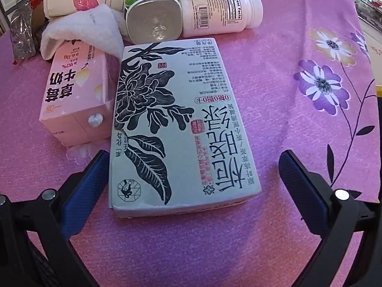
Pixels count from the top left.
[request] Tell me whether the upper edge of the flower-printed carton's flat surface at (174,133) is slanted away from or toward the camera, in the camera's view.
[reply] Away
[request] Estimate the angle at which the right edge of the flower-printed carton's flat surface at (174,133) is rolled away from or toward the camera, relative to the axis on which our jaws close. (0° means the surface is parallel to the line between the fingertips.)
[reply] 1 degree toward
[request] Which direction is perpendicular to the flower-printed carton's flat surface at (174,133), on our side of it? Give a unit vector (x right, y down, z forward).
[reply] [-0.02, -0.40, -0.92]
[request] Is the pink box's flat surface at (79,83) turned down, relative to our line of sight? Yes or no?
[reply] No
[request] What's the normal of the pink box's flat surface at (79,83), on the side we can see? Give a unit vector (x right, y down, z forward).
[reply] [-0.02, -0.41, -0.91]
